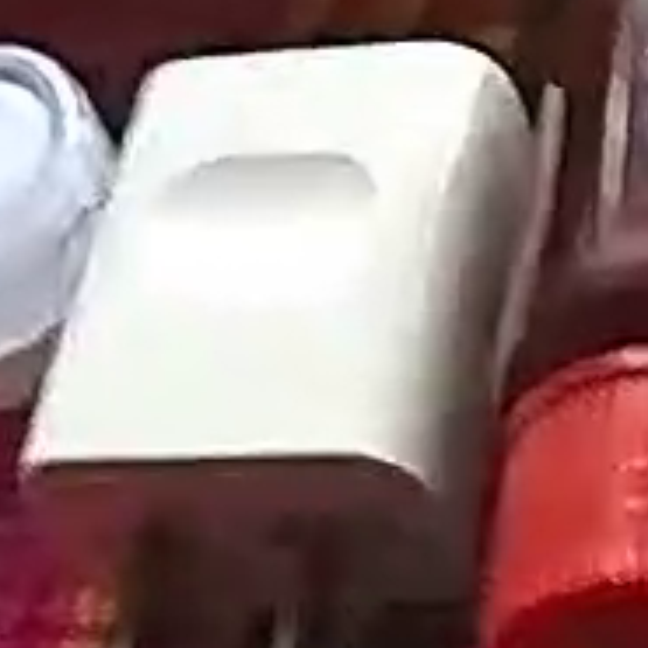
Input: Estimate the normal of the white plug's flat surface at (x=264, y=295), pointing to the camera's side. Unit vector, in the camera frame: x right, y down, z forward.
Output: x=-0.32, y=-0.60, z=-0.74
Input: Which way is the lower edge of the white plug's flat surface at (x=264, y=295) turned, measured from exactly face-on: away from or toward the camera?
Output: Toward
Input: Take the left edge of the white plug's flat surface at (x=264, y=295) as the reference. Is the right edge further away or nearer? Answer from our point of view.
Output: Nearer
